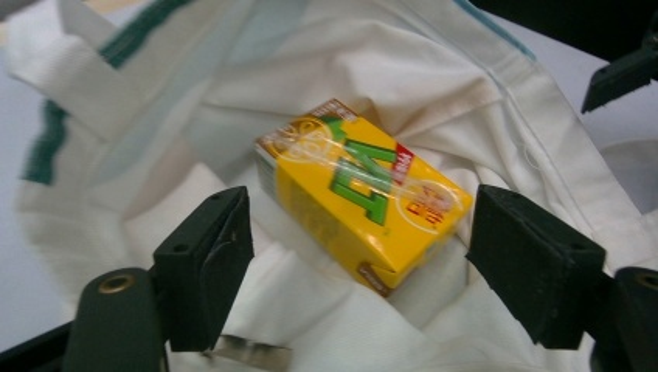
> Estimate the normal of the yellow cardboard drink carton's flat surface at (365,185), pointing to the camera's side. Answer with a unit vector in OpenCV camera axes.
[0.07, -0.61, -0.79]
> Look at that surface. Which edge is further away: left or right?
Right.
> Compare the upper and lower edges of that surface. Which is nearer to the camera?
Lower.
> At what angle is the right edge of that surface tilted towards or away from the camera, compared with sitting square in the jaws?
4° away.
